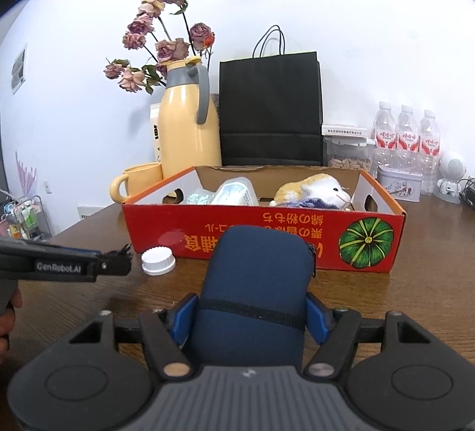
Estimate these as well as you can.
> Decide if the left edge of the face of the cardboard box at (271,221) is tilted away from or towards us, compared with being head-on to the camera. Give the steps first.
Normal (right, down, forward): (-0.26, 0.42, -0.87)
Result: Away.
